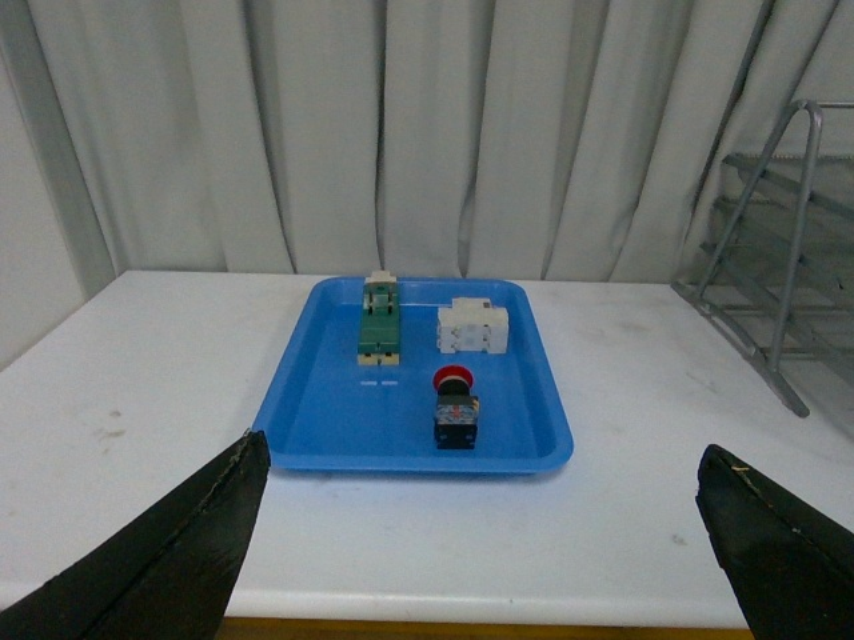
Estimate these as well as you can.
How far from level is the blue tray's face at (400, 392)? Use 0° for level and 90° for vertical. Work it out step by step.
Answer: Normal (right, down, forward): x=0.01, y=-0.86, z=-0.51
Up: x=0.02, y=-0.86, z=-0.50
Result: 0 degrees
